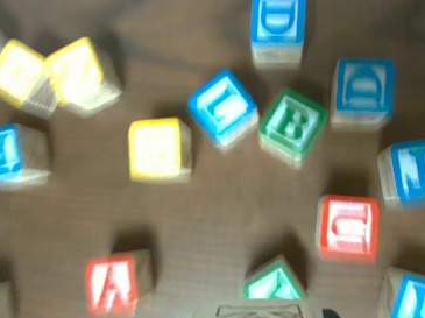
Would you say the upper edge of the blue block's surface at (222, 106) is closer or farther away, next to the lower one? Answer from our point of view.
farther away

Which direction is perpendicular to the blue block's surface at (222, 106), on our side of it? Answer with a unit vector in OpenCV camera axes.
(-0.19, -0.14, -0.97)

